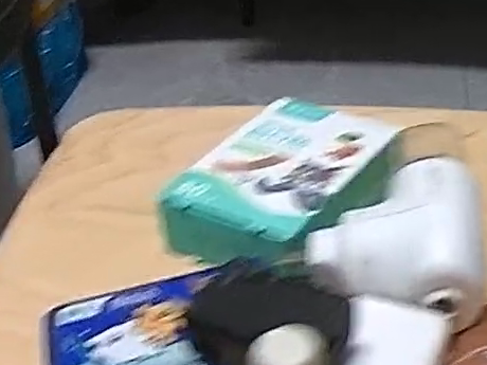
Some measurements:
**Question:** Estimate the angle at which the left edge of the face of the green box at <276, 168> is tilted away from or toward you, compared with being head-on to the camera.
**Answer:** 6 degrees away.

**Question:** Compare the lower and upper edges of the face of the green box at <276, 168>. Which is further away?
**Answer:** Upper.

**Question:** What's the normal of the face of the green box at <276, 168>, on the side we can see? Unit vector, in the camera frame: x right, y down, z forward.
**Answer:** (-0.09, -0.83, -0.55)

